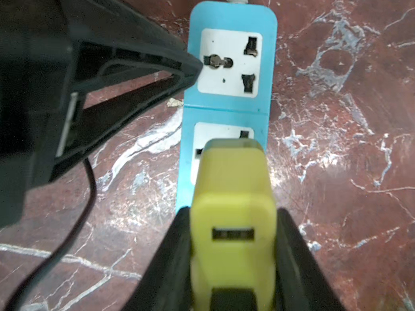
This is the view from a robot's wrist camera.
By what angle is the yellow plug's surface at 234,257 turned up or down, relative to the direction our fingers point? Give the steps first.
Normal (right, down, forward): x=-0.11, y=0.34, z=-0.93
Fingers: x=0.08, y=-0.68, z=0.73
Result: Up by 23 deg.
